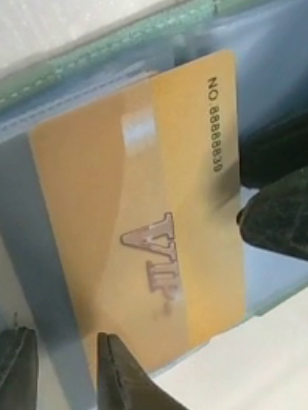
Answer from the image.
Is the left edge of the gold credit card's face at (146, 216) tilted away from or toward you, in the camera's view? toward me
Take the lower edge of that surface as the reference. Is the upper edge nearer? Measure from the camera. yes
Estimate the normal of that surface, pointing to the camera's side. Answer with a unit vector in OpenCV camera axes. [0.56, 0.36, -0.75]
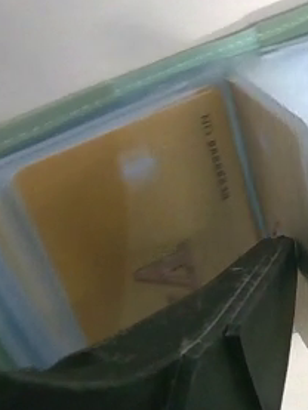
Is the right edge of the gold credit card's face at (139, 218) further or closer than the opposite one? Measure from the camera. further
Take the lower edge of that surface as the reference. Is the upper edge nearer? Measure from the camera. yes
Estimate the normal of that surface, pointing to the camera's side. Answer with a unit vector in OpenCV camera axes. [0.43, 0.25, -0.87]
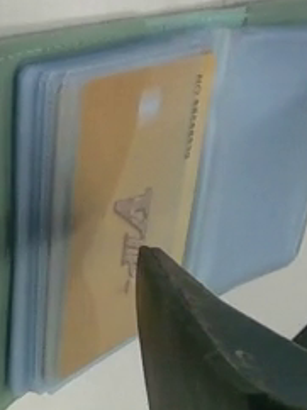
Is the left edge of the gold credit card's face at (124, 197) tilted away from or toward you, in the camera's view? toward me
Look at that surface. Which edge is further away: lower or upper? the lower edge
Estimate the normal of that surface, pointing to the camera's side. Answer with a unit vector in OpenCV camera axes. [0.77, 0.35, -0.54]
